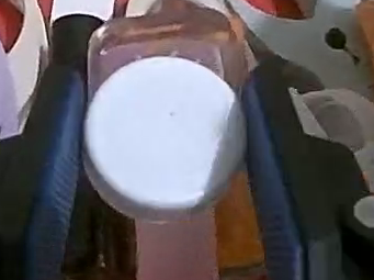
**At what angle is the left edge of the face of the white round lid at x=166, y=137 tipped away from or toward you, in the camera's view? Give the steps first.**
Normal (right, down, forward): (0.15, -0.27, -0.95)
Result: 8 degrees toward me.

